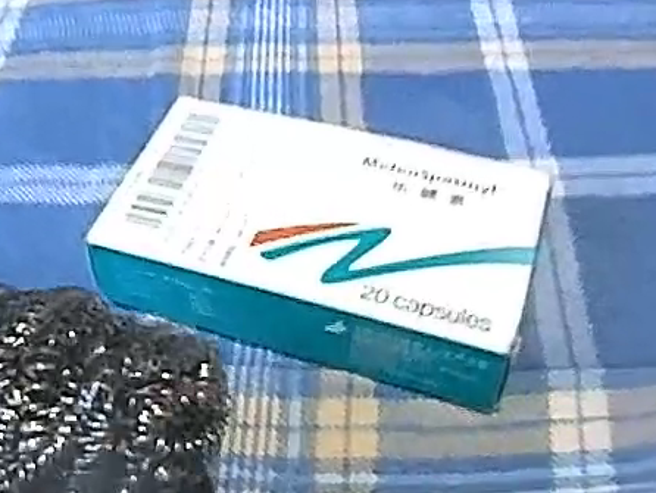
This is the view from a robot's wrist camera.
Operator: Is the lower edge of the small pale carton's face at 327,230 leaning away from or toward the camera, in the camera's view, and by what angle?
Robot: Toward by 41 deg.
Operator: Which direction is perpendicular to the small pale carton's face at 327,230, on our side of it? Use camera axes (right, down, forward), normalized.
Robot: [-0.01, -0.65, -0.76]
